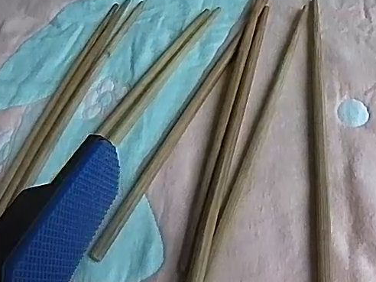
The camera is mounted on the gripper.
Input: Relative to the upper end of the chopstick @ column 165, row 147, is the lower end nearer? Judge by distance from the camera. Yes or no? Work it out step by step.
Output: Ends: lower column 93, row 259; upper column 240, row 34
Axis, upper to lower (right, down, forward): x=-0.49, y=0.76, z=-0.42
Result: Yes.
